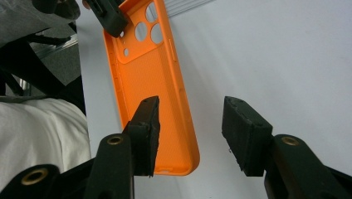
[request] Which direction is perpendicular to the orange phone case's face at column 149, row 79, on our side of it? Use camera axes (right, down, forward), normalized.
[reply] [-0.55, 0.14, -0.83]
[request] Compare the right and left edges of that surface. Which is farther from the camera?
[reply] left
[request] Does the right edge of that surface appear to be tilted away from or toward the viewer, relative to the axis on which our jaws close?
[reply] toward
